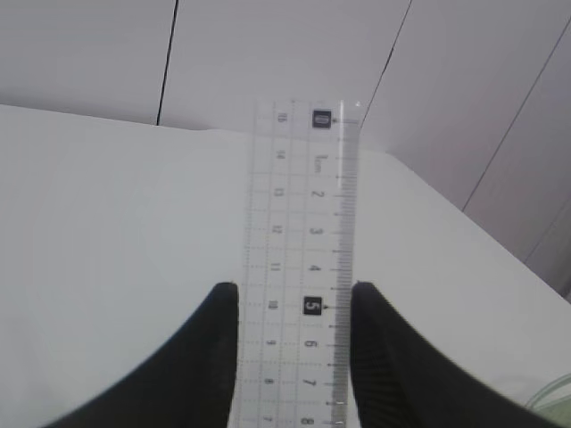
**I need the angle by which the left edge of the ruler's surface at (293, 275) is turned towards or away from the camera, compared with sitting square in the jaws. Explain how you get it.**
Normal (right, down, forward): (-0.02, 0.09, -1.00)
Line between the fingertips: (1.00, 0.01, -0.01)
Result: away from the camera by 1 degree

